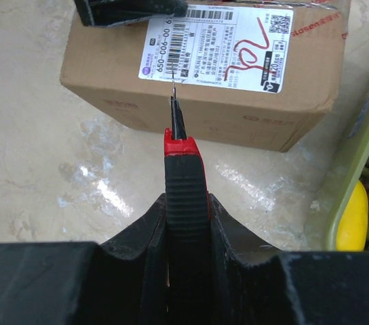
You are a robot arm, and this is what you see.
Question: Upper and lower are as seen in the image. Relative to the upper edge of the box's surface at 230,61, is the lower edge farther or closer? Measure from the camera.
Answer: Closer

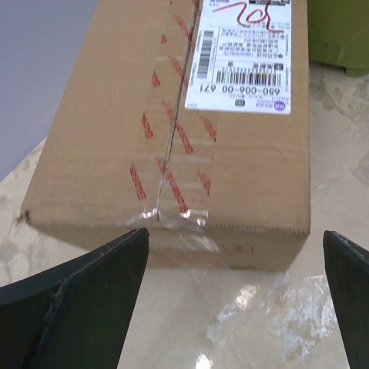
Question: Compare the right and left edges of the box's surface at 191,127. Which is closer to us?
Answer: The right edge

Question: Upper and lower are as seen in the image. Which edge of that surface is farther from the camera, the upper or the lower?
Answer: The upper edge

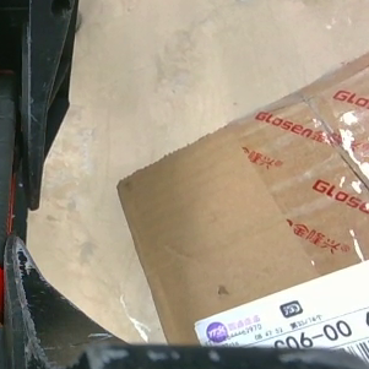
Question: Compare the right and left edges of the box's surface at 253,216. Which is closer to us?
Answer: The right edge

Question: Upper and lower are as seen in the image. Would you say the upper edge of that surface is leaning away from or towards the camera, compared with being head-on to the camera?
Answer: Away from the camera

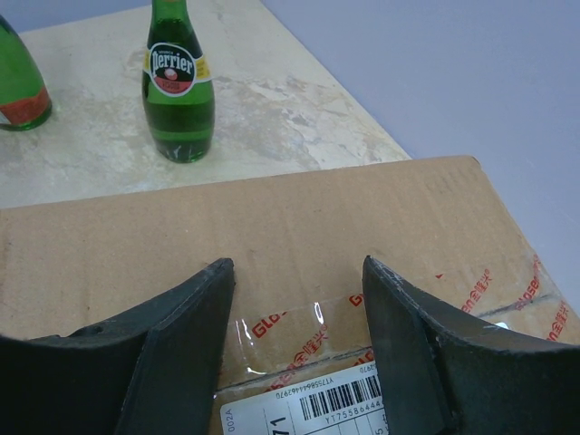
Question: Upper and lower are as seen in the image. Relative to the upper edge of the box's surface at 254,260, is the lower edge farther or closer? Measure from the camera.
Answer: Closer

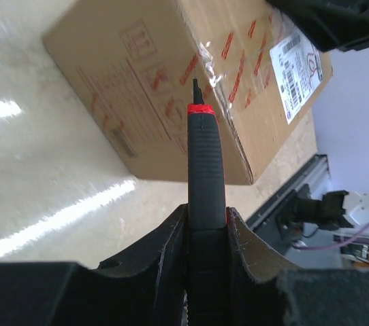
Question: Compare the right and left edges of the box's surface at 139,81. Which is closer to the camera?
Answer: The right edge

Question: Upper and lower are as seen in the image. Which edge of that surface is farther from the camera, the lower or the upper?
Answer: The lower edge

